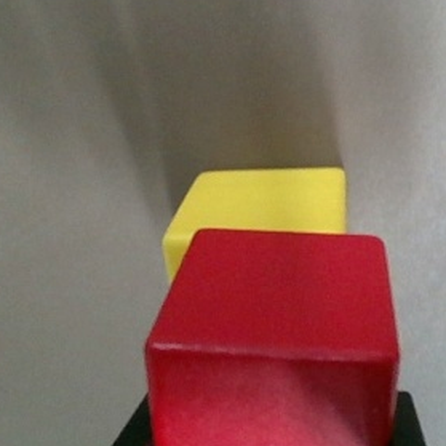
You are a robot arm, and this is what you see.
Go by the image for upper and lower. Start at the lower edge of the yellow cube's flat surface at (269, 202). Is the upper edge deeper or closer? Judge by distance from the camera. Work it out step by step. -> Normal (right, down, forward): [-0.09, -0.88, -0.46]
Result: deeper
